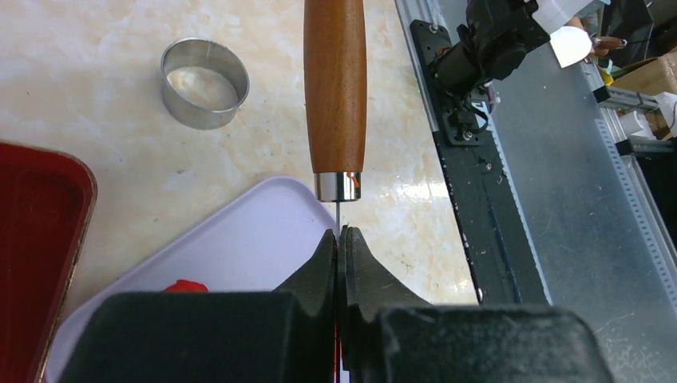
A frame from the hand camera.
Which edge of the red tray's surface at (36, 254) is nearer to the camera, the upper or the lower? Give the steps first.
Normal (right, down, forward): (0.45, -0.32, -0.83)
Result: Lower

